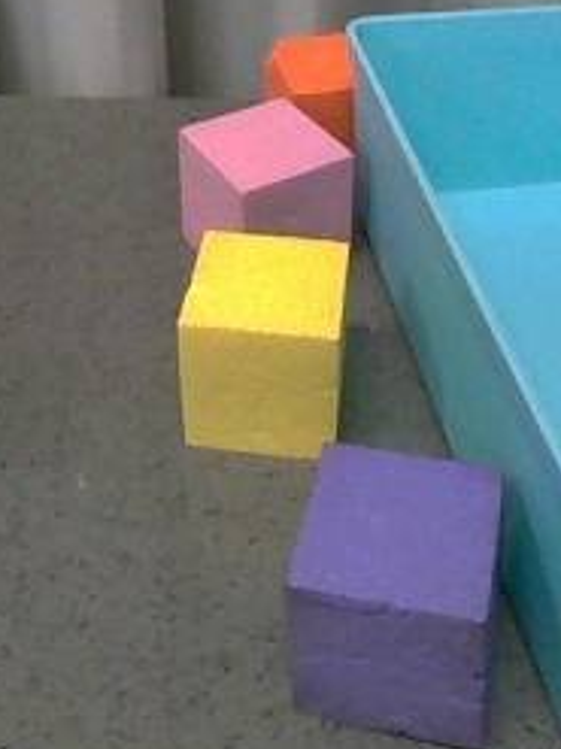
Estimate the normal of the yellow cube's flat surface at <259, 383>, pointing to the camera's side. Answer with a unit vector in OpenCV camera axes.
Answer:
x=-0.15, y=0.67, z=-0.73
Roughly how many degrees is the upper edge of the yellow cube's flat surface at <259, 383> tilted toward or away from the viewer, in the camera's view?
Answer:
43° toward the viewer.
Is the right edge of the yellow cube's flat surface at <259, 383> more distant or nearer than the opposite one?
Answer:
Nearer.
